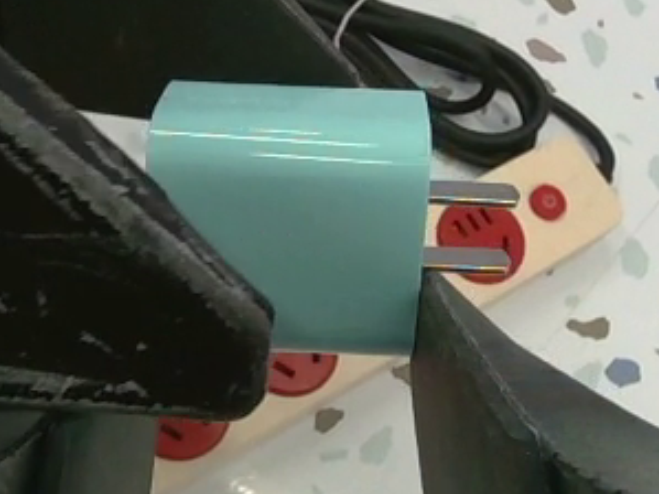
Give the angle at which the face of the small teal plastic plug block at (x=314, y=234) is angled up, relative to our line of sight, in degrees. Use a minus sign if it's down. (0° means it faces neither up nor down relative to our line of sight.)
-28
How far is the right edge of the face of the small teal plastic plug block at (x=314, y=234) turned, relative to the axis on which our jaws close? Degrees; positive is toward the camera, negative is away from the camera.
5
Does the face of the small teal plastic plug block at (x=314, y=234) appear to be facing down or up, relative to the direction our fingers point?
up
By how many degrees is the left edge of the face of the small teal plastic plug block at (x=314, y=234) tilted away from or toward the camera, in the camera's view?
away from the camera by 4°
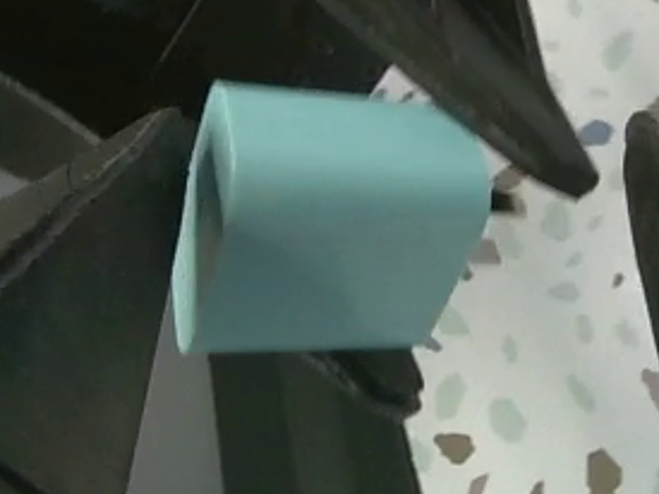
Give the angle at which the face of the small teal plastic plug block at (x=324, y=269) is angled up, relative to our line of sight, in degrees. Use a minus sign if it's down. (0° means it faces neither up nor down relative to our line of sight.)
-46
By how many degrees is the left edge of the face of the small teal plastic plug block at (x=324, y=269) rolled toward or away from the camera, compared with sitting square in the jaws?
toward the camera by 14°
